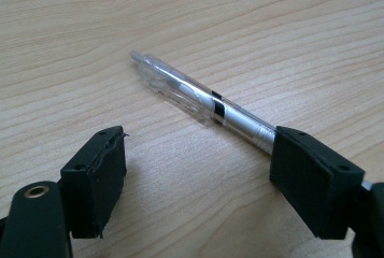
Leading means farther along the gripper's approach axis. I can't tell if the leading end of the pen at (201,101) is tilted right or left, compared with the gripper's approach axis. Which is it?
Left.
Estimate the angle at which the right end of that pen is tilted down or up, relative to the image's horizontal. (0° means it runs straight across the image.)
29° down.
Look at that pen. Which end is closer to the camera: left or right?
Right.
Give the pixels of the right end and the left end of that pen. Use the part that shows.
(277,143) and (127,61)
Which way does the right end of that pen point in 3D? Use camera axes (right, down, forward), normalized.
x=0.82, y=0.50, z=-0.29
